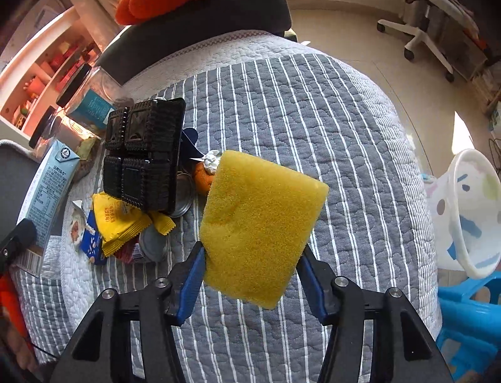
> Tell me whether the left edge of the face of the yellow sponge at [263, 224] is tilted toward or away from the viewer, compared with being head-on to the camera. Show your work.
Normal (right, down, forward): x=-0.28, y=0.07, z=-0.96
Result: Away from the viewer.
